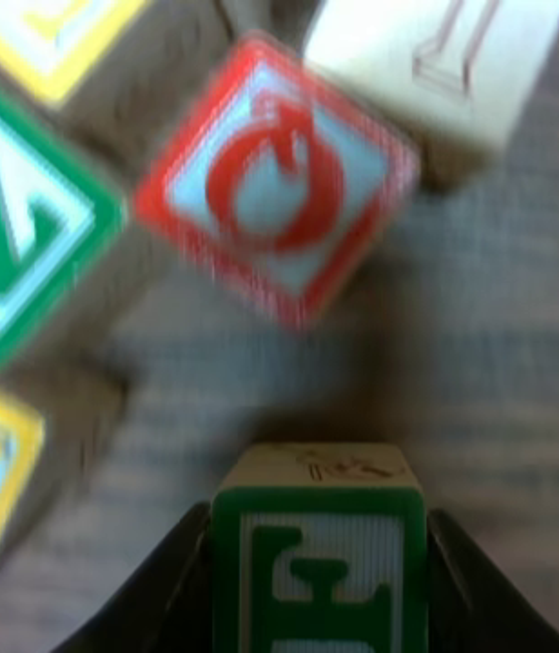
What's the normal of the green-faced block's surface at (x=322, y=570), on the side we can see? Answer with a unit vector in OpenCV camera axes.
[-0.07, -0.01, -1.00]
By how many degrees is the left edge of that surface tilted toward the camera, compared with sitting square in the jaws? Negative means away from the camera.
0
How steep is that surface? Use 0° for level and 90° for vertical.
4 degrees
